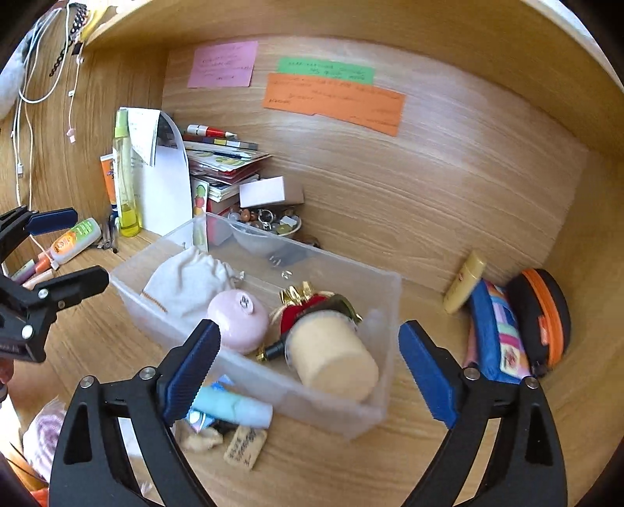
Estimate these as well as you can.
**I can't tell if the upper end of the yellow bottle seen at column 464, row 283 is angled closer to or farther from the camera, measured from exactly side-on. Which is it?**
closer

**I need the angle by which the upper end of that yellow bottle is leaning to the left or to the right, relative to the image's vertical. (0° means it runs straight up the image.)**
right by 31 degrees

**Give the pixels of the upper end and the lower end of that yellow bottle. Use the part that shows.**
column 481, row 254 and column 445, row 312

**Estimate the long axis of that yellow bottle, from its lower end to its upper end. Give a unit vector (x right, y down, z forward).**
[0.17, -0.82, -0.54]

